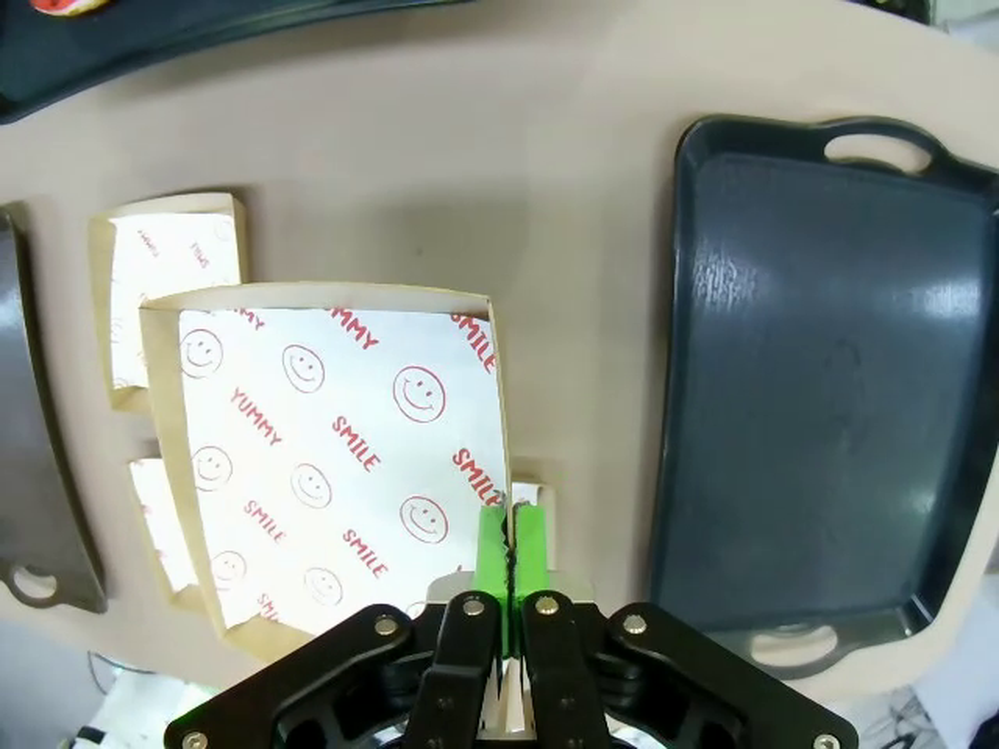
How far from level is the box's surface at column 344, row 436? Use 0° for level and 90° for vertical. 11 deg.
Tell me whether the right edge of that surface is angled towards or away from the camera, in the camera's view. Towards the camera.
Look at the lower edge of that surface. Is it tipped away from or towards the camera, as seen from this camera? Away from the camera.
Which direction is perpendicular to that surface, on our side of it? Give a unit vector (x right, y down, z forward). x=-0.26, y=0.24, z=-0.94
